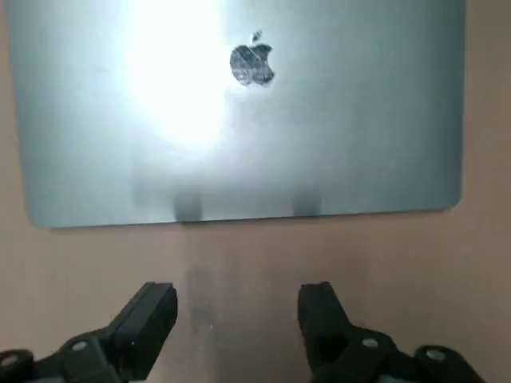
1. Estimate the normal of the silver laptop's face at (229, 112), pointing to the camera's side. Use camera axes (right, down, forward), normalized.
x=0.05, y=0.10, z=-0.99
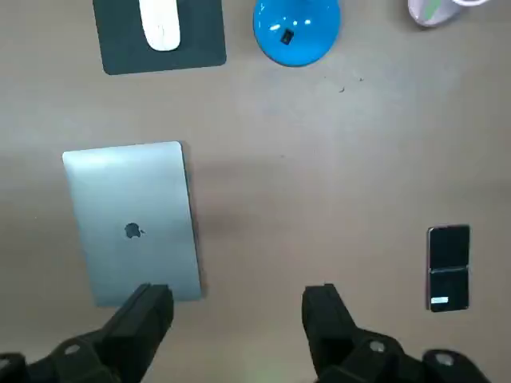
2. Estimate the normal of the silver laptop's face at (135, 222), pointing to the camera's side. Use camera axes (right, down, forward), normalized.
x=-0.04, y=0.18, z=-0.98
